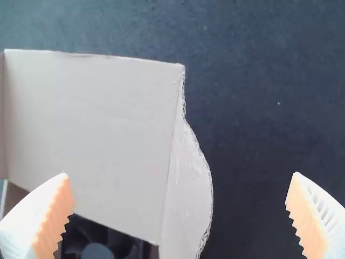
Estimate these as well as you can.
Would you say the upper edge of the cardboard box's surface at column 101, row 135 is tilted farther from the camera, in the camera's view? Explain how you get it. Normal (right, down, forward): [-0.31, 0.16, -0.94]
Result: No.
